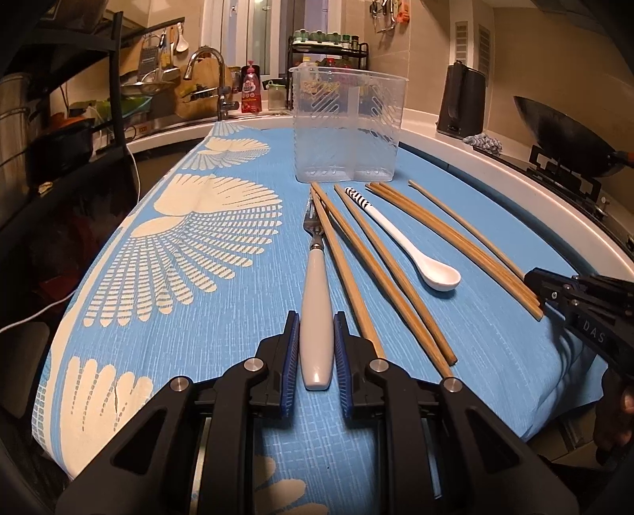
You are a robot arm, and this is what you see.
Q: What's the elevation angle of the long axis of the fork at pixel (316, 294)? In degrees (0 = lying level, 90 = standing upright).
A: 4°
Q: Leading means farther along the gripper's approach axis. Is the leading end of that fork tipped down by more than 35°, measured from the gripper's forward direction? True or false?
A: false
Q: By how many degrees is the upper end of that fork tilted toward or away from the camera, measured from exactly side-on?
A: 59° away
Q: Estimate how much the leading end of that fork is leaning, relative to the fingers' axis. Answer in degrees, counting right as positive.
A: -1
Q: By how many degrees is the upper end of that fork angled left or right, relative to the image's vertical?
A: 1° left
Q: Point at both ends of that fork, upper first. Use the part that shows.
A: (314, 197) and (318, 391)
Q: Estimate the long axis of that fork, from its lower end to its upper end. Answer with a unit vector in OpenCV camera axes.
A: [-0.02, -0.55, 0.83]
